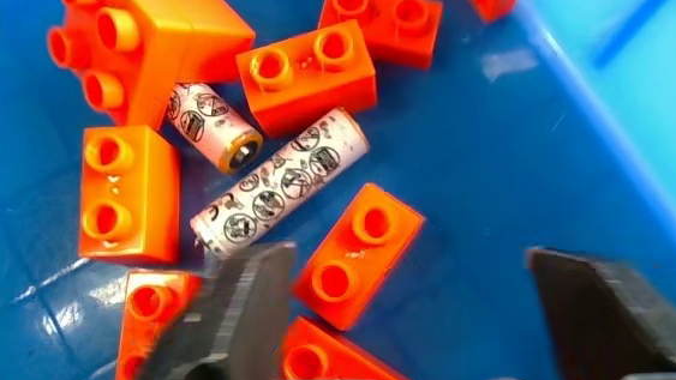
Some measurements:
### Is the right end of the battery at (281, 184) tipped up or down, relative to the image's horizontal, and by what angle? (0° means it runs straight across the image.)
38° up

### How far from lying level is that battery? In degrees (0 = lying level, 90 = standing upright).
3°

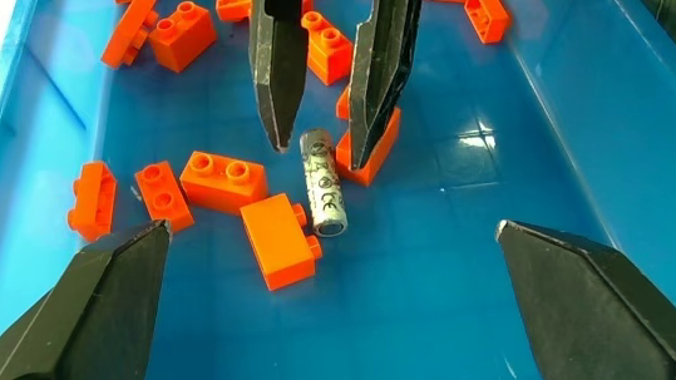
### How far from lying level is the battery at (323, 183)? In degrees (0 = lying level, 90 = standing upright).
0°

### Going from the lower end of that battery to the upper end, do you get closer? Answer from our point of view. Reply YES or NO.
NO

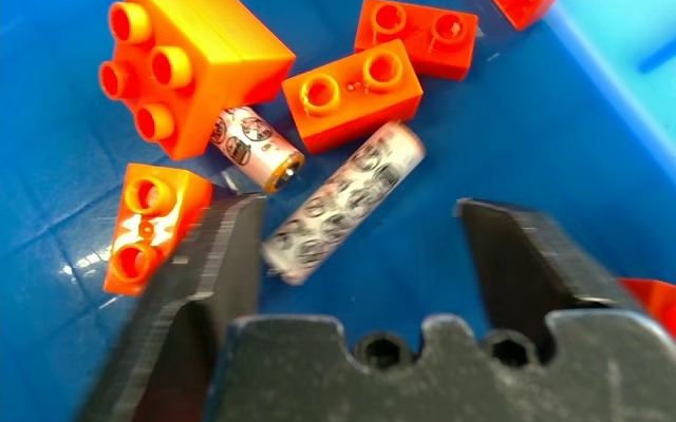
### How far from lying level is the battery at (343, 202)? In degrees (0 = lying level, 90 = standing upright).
1°

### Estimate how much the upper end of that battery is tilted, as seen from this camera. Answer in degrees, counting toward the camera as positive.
-4

